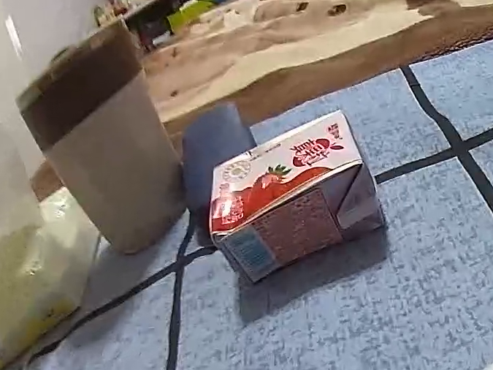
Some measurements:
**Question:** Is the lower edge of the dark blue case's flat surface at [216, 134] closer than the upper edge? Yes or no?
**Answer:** yes

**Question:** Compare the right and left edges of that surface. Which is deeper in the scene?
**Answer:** left

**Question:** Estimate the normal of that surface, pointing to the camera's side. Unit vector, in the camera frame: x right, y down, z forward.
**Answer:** [-0.40, -0.77, -0.50]

